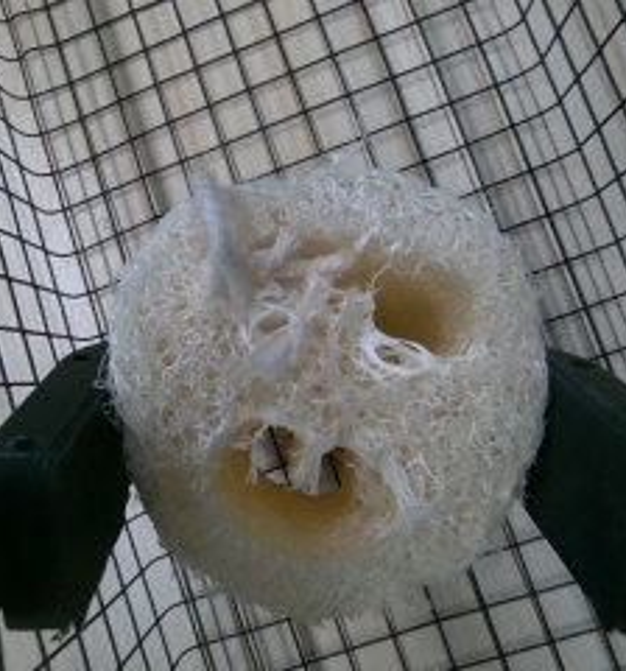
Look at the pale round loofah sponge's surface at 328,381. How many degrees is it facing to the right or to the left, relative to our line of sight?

8° right

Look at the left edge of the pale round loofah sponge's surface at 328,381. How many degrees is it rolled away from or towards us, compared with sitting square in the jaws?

1° towards

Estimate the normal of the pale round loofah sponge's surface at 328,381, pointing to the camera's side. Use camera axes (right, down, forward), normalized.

(0.11, -0.05, -0.99)

